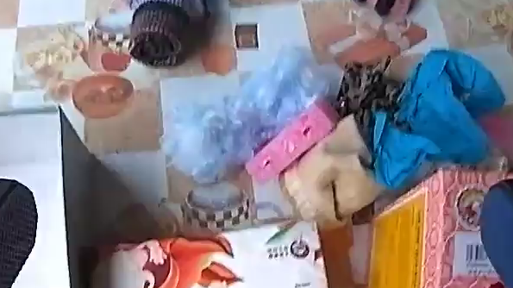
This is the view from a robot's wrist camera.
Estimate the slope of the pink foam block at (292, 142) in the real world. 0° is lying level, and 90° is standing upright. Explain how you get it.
Ends: right (332, 106); left (252, 178)
Axis, left to right (right, down, forward): [0.69, -0.63, -0.34]
Up: [0.02, -0.31, -0.95]
Result: 32°

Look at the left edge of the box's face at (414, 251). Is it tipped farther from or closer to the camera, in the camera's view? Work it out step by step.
Normal (right, down, forward): [-0.99, -0.10, -0.03]
Result: Farther

